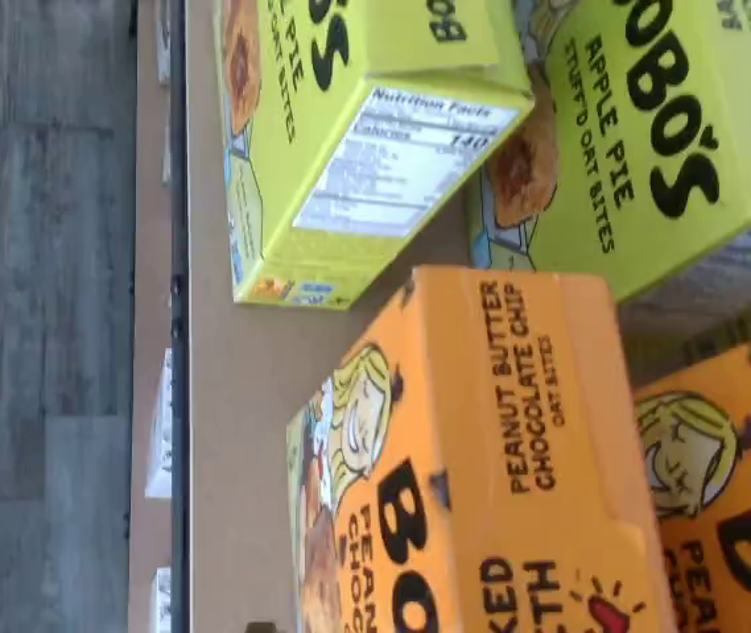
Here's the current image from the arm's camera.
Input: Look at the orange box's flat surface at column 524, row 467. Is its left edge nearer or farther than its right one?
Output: nearer
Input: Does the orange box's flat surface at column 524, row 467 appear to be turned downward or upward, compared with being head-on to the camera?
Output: up
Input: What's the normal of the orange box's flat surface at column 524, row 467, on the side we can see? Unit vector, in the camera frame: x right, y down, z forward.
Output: (0.25, -0.37, -0.90)
